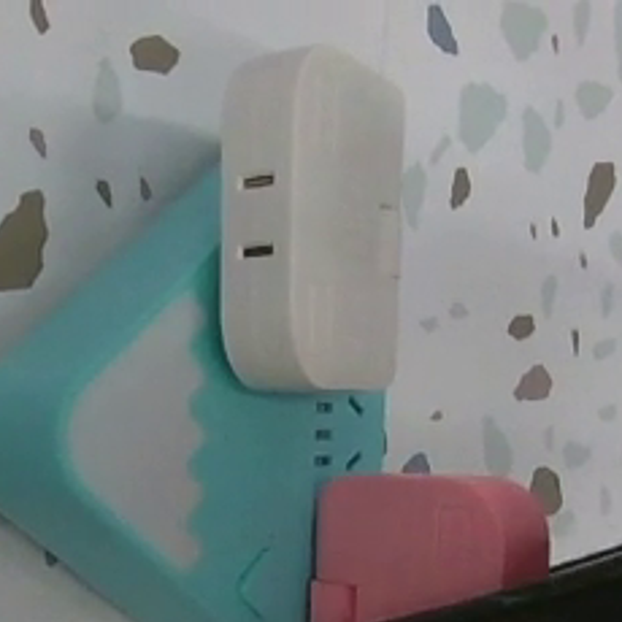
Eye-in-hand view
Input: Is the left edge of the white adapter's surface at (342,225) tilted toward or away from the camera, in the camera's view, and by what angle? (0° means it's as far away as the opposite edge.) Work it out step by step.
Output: Normal (right, down, forward): [0.83, -0.06, -0.55]
Result: Toward by 58 deg.
